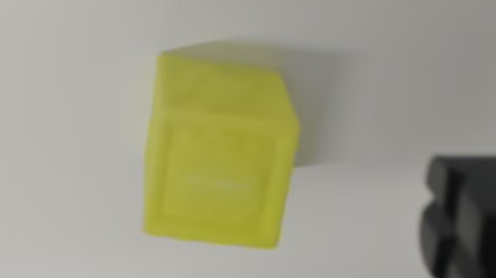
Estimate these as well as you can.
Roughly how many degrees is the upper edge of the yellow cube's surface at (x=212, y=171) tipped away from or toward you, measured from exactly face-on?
Toward by 30°
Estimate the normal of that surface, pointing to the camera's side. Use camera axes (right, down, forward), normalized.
[0.14, 0.46, -0.88]
